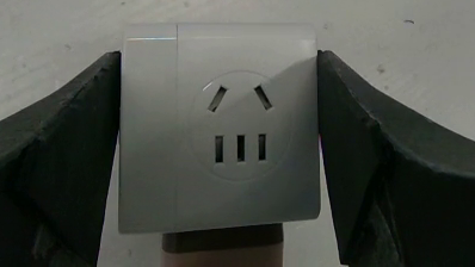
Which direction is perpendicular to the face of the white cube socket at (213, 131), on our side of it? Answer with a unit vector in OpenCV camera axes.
[0.18, 0.19, -0.96]
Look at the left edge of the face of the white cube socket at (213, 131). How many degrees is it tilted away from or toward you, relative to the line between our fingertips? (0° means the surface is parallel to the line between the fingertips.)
Toward me by 11°
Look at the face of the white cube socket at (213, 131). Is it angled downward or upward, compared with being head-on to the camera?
Downward
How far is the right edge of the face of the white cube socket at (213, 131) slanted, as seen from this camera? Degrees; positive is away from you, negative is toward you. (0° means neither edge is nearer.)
8
